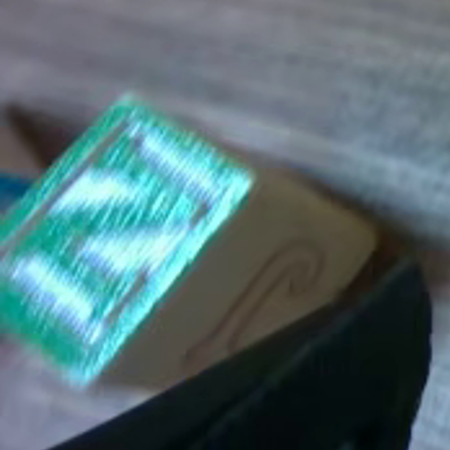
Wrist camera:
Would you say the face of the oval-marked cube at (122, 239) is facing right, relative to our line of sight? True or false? False.
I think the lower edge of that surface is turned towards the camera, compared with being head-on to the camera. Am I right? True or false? True.
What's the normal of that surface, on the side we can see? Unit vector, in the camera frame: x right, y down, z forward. (-0.60, -0.28, -0.75)
